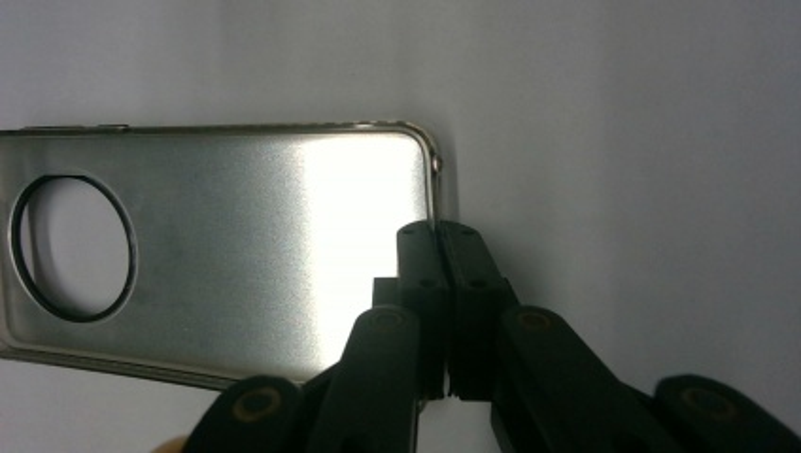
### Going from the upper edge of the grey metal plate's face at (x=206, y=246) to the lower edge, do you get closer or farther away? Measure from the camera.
Farther away

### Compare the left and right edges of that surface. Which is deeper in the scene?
Left

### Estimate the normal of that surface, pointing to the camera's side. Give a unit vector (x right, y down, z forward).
x=-0.27, y=0.15, z=-0.95

